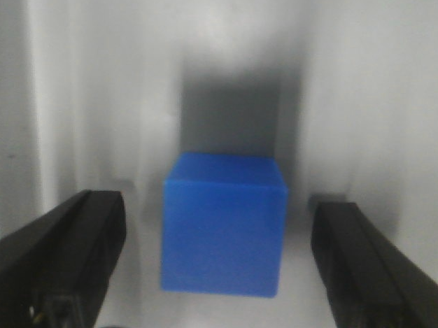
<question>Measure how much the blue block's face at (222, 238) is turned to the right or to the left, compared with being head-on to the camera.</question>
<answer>0°</answer>
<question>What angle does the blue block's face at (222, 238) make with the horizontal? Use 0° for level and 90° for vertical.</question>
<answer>6°</answer>
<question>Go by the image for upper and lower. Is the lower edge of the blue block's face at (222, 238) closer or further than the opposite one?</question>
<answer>Further</answer>
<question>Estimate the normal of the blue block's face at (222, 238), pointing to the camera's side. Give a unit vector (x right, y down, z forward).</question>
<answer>(-0.01, 0.19, -0.98)</answer>
